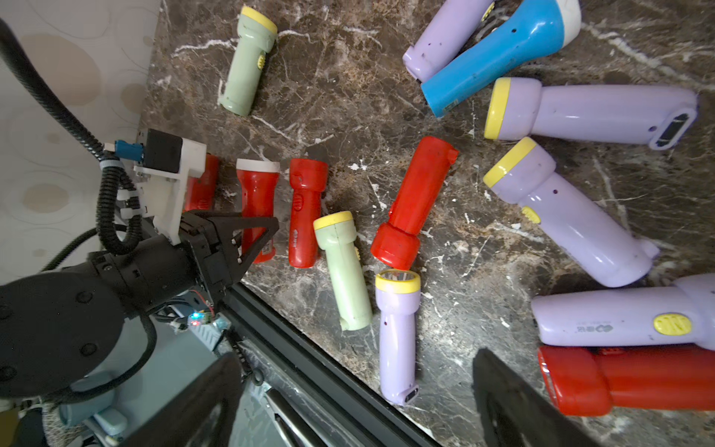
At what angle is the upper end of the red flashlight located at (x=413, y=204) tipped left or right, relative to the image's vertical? right by 24 deg
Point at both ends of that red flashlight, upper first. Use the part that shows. (x=441, y=140) and (x=386, y=264)
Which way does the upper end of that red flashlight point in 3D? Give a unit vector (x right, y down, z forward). (0.41, -0.90, -0.13)
